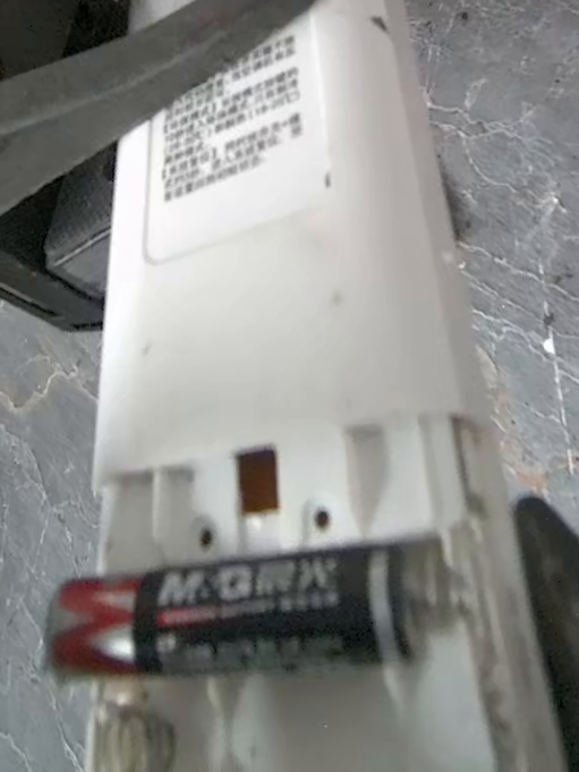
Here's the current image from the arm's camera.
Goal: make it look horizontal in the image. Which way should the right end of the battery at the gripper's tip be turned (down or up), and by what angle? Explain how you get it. Ends: right <451, 595>; left <46, 636>
Result: turn it 6° down
